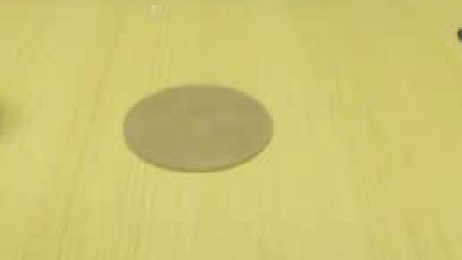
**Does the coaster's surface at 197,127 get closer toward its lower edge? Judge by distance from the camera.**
yes

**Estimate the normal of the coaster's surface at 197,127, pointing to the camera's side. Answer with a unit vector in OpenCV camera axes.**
(0.01, -0.78, -0.62)

